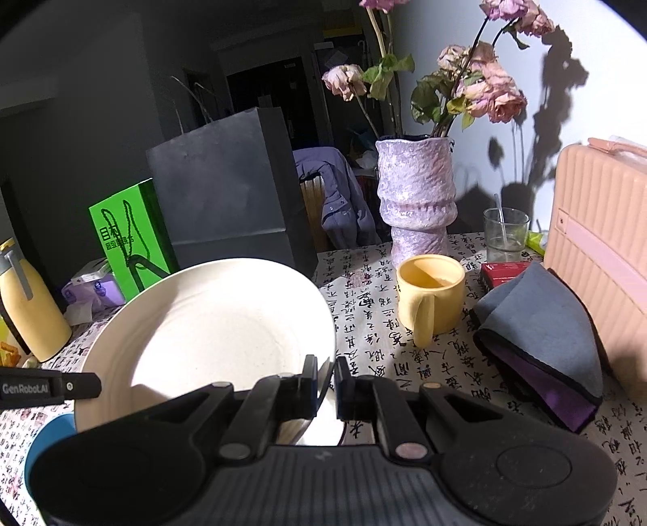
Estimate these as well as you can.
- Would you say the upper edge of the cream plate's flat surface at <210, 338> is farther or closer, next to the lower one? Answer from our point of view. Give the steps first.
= Normal (right, down, forward): x=-0.16, y=-0.72, z=-0.68
Result: farther
